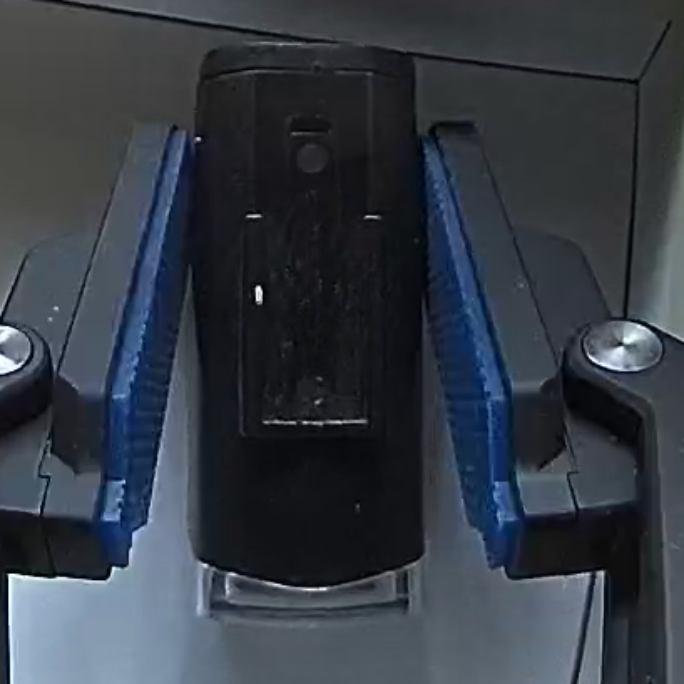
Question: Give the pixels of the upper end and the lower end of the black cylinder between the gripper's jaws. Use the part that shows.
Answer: (314, 44) and (304, 586)

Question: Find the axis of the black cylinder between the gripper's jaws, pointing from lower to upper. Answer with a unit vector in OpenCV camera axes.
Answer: [0.01, -1.00, 0.09]

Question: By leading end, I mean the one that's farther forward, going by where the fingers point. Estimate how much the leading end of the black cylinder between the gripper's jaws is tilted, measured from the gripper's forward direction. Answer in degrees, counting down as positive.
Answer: -45

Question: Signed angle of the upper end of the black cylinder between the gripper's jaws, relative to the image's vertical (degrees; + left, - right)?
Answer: -1

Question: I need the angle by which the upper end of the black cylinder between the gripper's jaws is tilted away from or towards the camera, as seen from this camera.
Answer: away from the camera by 7°

